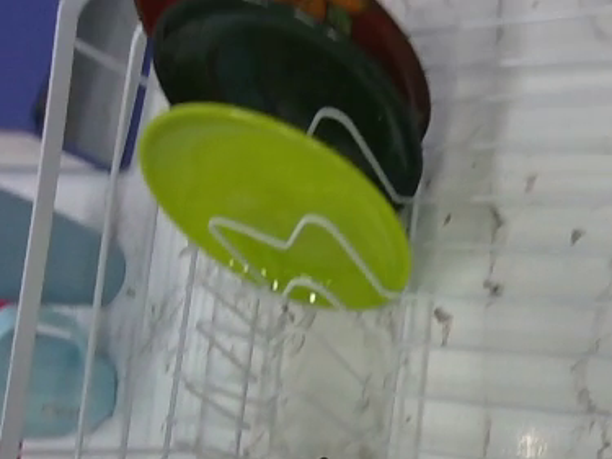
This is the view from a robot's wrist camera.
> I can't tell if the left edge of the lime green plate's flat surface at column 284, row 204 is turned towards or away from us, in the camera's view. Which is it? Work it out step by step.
Normal (right, down, forward): (-0.44, 0.67, -0.60)
Result: away
